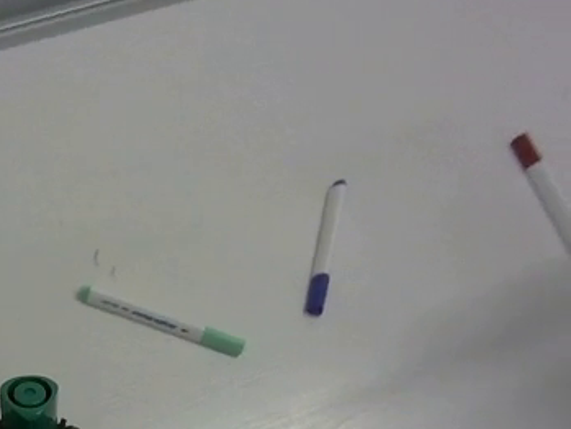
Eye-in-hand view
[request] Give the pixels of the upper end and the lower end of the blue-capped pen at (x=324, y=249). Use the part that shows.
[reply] (x=336, y=180) and (x=312, y=315)
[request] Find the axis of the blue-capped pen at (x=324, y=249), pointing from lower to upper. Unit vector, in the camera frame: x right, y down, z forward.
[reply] [0.13, -0.75, 0.65]
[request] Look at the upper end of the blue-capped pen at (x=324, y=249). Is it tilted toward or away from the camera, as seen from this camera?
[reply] Away
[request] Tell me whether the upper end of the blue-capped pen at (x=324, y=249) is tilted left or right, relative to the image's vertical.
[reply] Right
